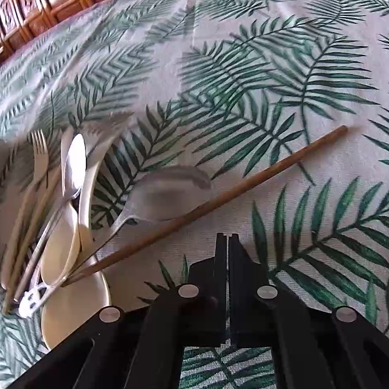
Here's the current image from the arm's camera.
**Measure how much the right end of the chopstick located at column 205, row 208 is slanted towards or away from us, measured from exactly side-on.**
4° towards

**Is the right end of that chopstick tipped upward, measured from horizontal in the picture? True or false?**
True

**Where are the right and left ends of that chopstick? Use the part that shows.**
column 347, row 127 and column 63, row 285

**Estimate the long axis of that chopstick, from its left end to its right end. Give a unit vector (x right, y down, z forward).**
[0.87, -0.49, -0.06]

